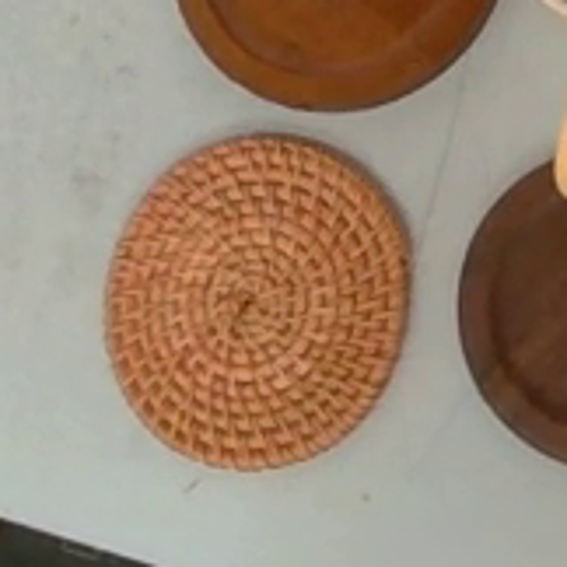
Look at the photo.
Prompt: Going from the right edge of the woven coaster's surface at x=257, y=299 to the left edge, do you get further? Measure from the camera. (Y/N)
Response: Y

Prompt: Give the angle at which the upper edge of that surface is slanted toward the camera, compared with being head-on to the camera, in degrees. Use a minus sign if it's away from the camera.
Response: -4

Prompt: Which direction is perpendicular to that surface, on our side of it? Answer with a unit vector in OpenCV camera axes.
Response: [-0.37, -0.08, -0.93]

